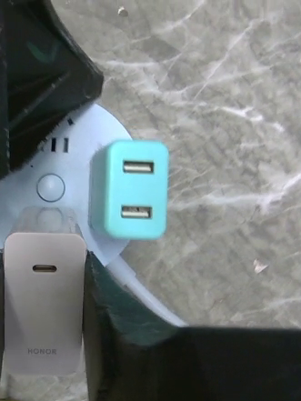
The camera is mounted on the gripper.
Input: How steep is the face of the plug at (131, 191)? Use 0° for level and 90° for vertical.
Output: 2°
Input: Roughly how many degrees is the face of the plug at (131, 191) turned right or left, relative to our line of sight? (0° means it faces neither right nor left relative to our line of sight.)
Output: right by 14°
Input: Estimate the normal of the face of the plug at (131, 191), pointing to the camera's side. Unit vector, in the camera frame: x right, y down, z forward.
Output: (0.28, 0.02, -0.96)
